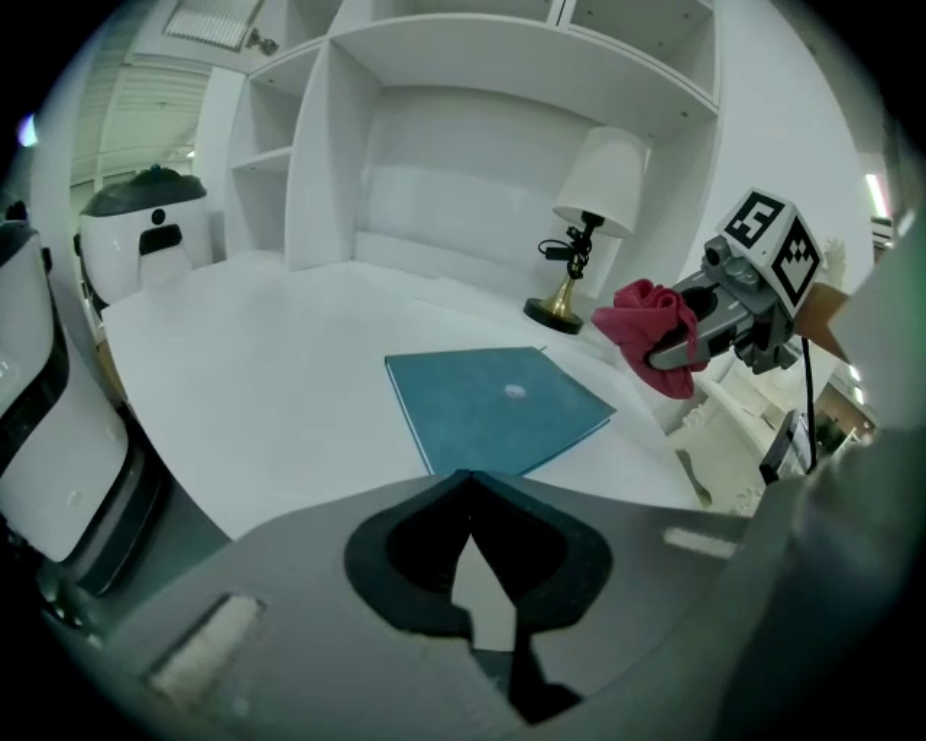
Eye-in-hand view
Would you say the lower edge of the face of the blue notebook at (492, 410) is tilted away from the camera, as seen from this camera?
No
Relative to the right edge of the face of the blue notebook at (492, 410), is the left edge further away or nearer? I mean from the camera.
Nearer
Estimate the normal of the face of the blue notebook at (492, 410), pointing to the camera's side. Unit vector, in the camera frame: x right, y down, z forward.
x=0.24, y=-0.79, z=-0.56
